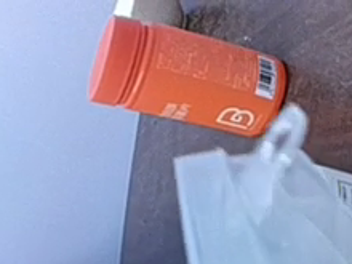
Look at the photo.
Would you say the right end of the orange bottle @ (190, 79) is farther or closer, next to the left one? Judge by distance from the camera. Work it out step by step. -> Ends: right (282, 105); left (96, 58)
Axis, left to right (right, down, forward): (0.94, 0.22, 0.27)
Result: farther
